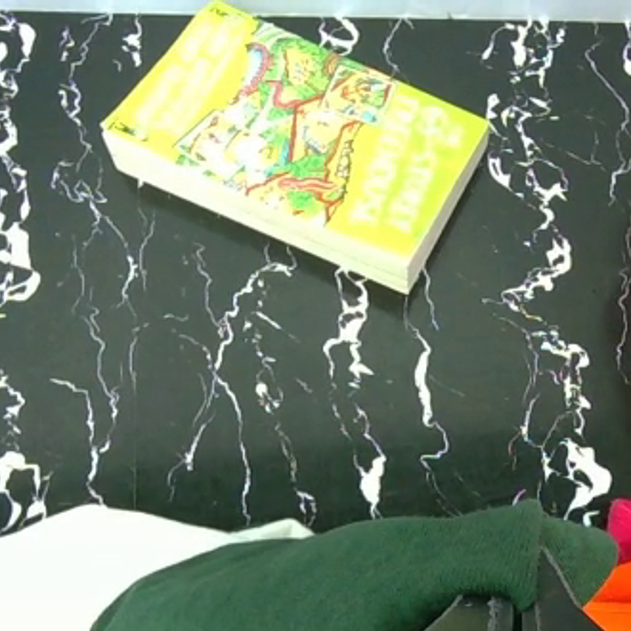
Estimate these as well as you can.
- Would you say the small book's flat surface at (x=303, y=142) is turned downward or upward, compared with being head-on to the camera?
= up
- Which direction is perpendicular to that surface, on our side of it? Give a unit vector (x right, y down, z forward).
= x=-0.08, y=-0.51, z=-0.86
